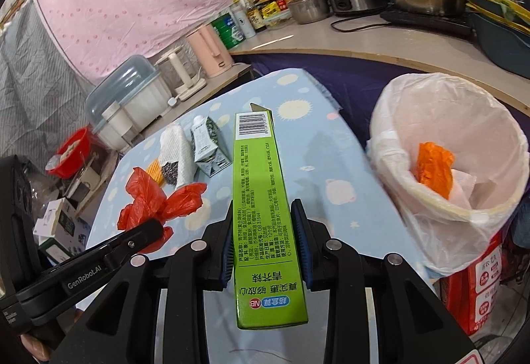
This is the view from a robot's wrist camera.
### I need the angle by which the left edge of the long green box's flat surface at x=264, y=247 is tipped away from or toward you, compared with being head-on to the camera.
3 deg away

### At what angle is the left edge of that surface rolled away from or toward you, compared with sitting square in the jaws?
3 deg away

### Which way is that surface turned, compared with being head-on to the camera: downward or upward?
up

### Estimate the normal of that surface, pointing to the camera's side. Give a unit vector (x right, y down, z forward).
(-0.05, -0.57, -0.82)

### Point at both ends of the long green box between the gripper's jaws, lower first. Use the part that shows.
x=273, y=328 and x=251, y=104

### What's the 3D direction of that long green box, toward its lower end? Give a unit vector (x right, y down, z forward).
(0.09, 0.81, -0.58)

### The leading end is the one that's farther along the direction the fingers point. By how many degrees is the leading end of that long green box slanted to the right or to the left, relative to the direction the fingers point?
6 deg left

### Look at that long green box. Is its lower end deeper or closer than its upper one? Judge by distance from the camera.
closer

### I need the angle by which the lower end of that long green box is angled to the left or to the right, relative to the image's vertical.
5 deg right

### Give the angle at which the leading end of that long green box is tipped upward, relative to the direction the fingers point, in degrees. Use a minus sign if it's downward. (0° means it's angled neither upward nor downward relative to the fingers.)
32

